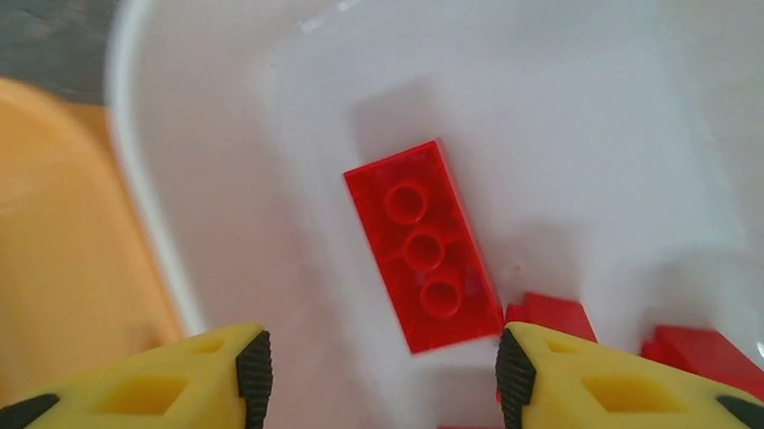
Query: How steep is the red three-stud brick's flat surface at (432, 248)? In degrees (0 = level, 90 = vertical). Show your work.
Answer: Normal (right, down, forward): x=-0.17, y=0.16, z=-0.97
Up: x=-0.20, y=0.24, z=-0.95
Result: 5°.
